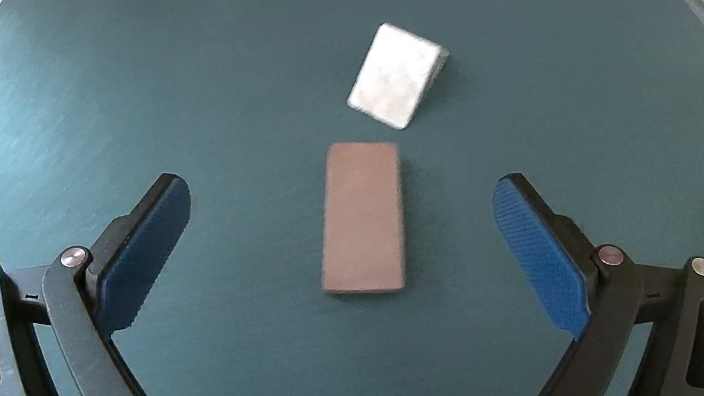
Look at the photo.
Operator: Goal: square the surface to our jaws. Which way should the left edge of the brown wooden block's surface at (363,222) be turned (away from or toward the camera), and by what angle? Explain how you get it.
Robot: Normal (right, down, forward): x=0.05, y=-0.36, z=-0.93
Line between the fingertips: x=1.00, y=0.00, z=0.03
Result: turn it 1 degree away from the camera
